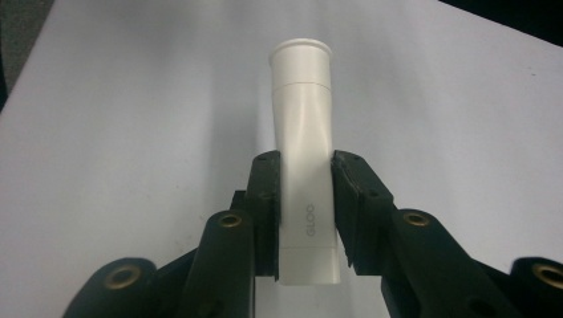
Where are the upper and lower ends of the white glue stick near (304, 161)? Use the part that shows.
(298, 39) and (309, 284)
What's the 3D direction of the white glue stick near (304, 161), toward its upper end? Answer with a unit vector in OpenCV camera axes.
[-0.02, -0.96, 0.28]
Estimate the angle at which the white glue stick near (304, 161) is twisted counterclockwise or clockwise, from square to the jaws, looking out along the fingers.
counterclockwise by 2°
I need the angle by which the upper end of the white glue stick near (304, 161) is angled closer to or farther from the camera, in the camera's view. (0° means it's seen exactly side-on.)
farther from the camera by 19°
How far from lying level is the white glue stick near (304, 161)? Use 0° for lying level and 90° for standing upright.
8°
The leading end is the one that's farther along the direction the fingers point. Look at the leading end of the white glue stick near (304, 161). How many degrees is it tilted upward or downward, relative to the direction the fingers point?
upward by 56°
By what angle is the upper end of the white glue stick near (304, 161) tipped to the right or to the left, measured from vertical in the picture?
to the left by 3°
